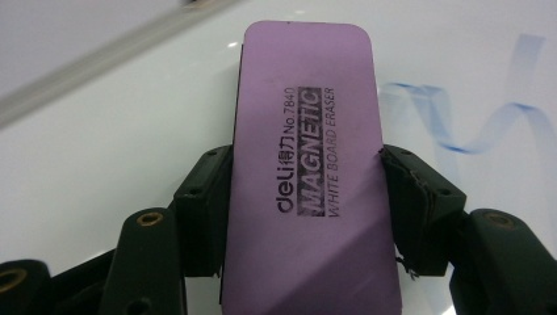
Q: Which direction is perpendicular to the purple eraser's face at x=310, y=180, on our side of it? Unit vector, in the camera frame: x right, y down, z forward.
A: (0.05, -0.32, -0.95)
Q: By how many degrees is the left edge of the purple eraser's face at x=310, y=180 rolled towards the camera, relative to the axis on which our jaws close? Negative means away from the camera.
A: 3
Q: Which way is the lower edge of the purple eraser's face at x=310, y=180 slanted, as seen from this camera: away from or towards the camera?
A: towards
